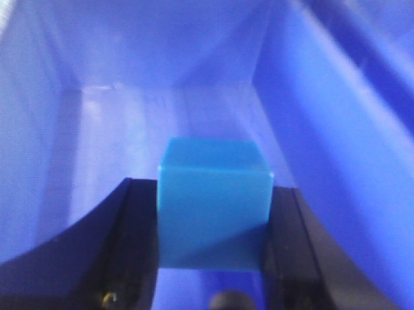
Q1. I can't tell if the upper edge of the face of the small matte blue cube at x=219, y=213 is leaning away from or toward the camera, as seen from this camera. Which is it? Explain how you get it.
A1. Normal (right, down, forward): x=-0.02, y=0.44, z=-0.90
Result: toward

